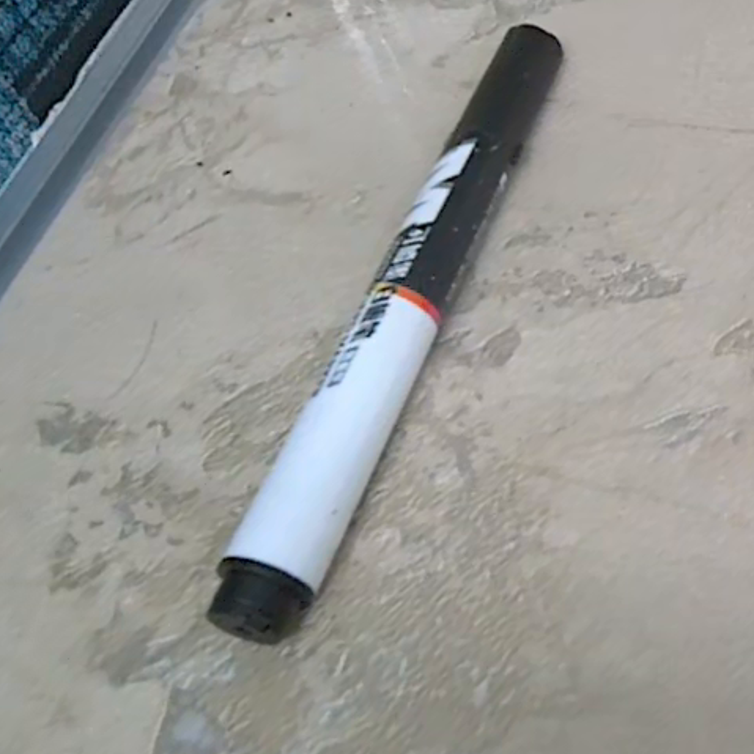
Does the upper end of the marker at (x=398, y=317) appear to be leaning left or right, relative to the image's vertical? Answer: Right
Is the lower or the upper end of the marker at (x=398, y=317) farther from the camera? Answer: Upper
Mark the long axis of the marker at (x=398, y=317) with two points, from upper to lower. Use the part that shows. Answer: (x=541, y=28) and (x=240, y=636)
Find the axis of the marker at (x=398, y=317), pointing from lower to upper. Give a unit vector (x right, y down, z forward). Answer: [0.39, -0.81, 0.43]
